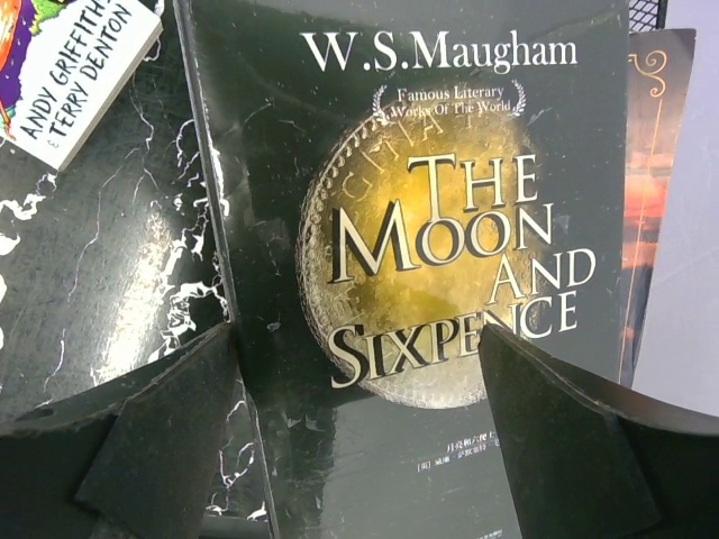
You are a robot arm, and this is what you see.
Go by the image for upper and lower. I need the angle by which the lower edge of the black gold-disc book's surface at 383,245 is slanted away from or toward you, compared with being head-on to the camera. 7 degrees away from me.
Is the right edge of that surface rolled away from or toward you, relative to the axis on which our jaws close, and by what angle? 18 degrees away from me.
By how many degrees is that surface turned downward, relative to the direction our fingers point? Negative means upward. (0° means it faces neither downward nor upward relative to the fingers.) -39
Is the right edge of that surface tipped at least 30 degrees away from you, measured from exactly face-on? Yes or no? No.
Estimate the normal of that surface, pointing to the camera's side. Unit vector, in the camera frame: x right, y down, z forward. (0.29, 0.17, -0.94)
